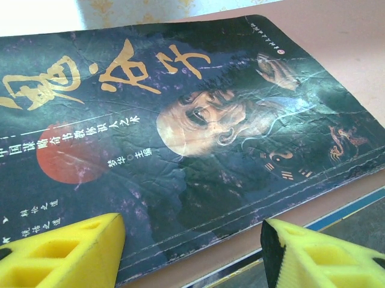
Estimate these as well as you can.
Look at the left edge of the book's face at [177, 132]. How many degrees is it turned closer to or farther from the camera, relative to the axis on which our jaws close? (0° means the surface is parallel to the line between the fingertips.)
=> Closer by 7 deg
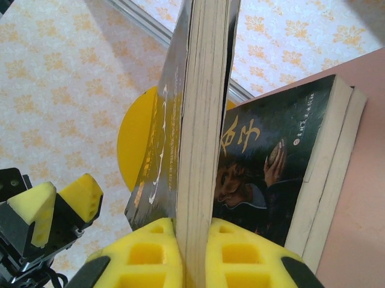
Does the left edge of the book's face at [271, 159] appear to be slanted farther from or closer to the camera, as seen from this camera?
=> Farther
